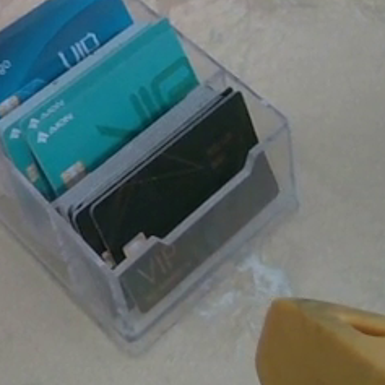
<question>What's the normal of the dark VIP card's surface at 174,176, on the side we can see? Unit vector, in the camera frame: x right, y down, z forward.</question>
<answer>(0.62, 0.02, -0.79)</answer>
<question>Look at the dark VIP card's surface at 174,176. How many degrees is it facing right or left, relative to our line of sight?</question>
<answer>37° right.</answer>
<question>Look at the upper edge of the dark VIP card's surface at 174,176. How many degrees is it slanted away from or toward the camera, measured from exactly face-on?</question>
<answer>0°.</answer>
